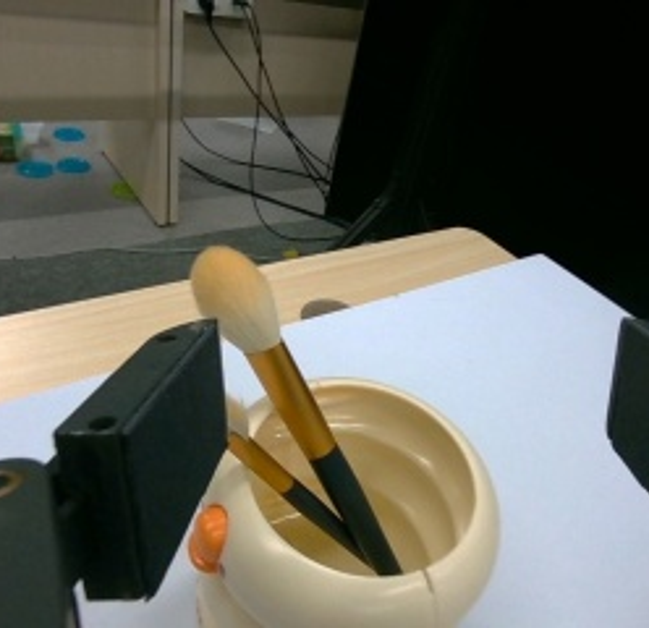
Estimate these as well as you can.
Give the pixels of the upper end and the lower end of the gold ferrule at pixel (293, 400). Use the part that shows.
(262, 345) and (325, 455)
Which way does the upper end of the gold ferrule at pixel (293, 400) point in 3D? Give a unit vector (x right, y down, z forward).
(-0.44, -0.85, -0.29)
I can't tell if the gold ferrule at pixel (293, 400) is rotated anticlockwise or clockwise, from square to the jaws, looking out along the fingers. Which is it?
Anticlockwise.
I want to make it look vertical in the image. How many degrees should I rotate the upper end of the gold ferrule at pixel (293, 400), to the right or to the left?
Turn it right by 30 degrees.
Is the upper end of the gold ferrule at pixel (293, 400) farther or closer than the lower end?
Closer.
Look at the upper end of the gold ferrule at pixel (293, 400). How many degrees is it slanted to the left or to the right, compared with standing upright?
Left by 38 degrees.
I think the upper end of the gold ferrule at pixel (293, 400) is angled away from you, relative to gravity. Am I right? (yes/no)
Yes.
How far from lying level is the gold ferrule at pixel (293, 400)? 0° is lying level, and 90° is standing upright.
50 degrees.
